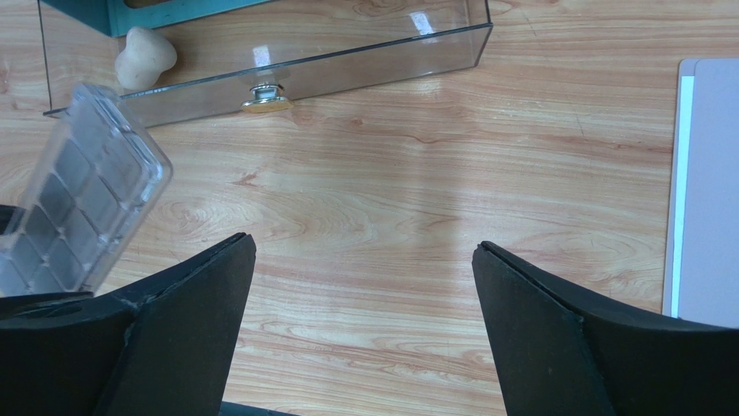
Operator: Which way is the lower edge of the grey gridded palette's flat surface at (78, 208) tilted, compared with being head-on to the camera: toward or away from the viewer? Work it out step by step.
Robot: Normal (right, down, forward): (-0.29, 0.19, -0.94)
Result: away
